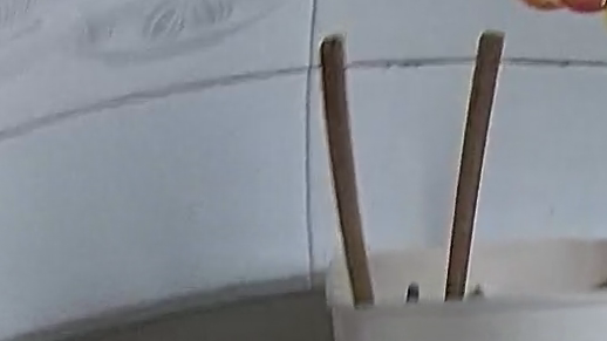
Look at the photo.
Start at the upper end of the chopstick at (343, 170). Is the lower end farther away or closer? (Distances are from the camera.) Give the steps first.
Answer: Ends: lower (364, 306); upper (330, 34)
Axis, upper to lower (right, down, forward): x=0.19, y=0.84, z=0.51
Result: farther away
